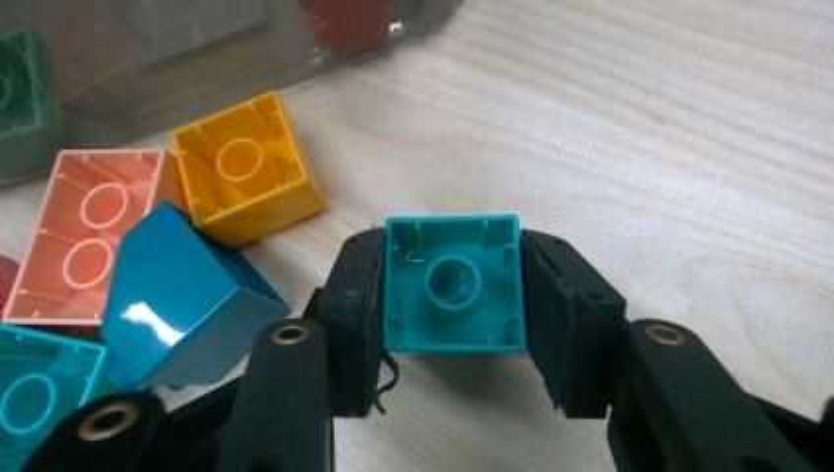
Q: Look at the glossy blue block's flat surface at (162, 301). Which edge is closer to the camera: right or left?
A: the right edge
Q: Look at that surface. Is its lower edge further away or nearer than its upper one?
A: nearer
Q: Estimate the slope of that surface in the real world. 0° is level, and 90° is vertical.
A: 1°
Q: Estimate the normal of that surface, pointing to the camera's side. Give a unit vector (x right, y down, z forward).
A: [-0.07, -0.32, -0.95]
